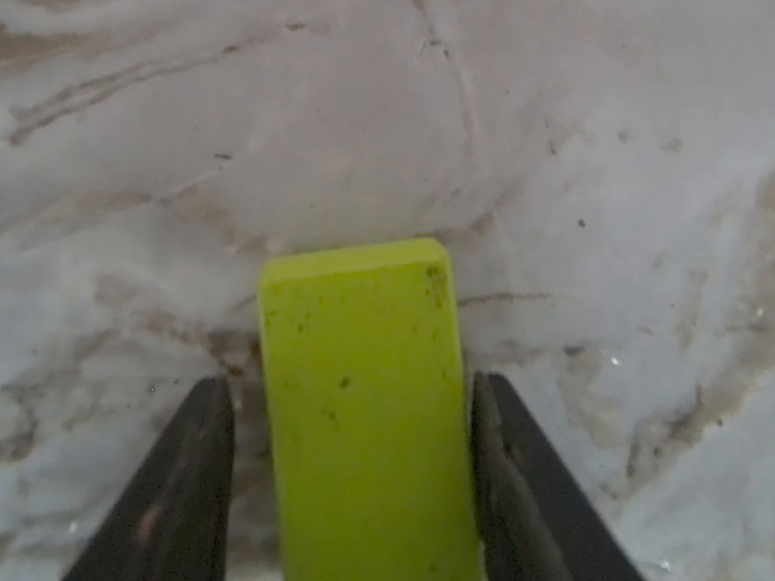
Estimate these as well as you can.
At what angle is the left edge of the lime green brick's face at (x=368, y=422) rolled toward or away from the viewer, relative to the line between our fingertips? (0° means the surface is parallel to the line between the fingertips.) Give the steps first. Normal (right, down, forward): (0.06, 0.23, -0.97)
Line between the fingertips: (1.00, -0.01, 0.05)
Result: 0 deg
